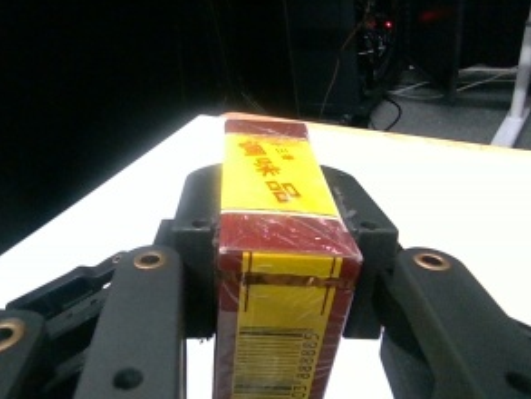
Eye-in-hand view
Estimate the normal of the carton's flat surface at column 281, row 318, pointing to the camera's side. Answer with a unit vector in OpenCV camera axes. [0.09, 0.50, -0.86]
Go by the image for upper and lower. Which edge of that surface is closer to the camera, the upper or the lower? the upper edge
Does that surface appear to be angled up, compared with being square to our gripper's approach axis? no
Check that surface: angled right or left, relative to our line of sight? right
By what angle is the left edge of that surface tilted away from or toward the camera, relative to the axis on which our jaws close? 0°
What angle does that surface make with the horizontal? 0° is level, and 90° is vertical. 84°
